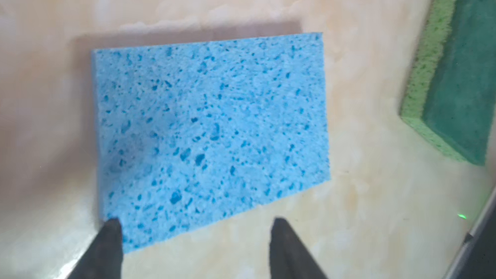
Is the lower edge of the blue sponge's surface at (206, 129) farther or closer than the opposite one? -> farther
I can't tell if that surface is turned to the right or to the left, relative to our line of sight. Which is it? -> right
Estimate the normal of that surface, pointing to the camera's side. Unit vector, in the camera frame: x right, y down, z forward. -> (0.57, 0.18, -0.80)
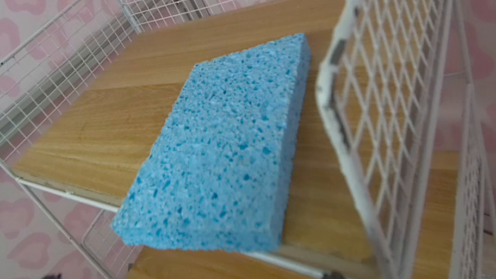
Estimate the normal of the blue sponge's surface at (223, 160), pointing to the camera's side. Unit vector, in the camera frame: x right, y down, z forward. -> (-0.41, -0.67, -0.62)
